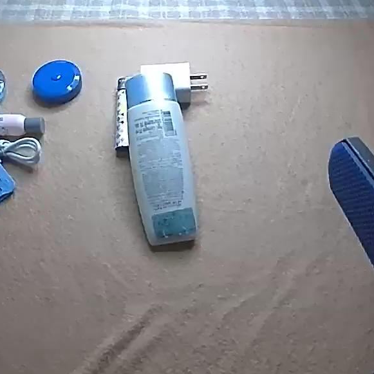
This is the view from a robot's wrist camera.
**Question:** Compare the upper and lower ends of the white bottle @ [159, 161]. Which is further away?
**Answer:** upper

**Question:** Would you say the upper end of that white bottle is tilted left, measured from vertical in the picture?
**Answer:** yes

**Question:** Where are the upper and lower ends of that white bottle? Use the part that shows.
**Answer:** [145, 73] and [174, 248]

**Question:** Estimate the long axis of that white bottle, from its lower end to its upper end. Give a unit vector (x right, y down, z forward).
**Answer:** x=-0.18, y=-0.97, z=0.19

